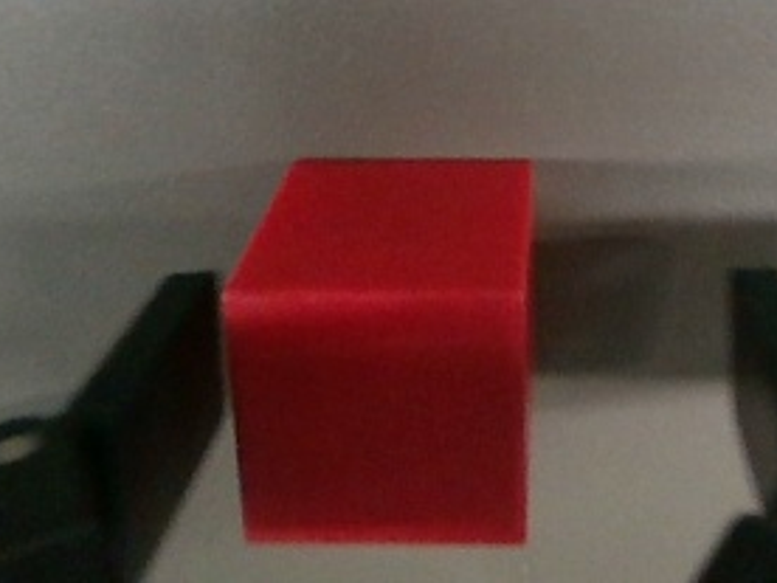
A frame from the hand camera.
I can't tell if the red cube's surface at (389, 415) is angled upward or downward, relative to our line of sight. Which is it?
downward
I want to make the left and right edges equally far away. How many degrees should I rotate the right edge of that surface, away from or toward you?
turn it away from me by 7 degrees
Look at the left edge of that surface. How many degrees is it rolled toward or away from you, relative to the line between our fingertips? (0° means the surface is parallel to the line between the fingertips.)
toward me by 1 degree
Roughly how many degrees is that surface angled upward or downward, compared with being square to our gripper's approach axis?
downward by 4 degrees
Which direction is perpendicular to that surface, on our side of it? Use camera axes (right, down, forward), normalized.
(-0.10, 0.50, -0.86)
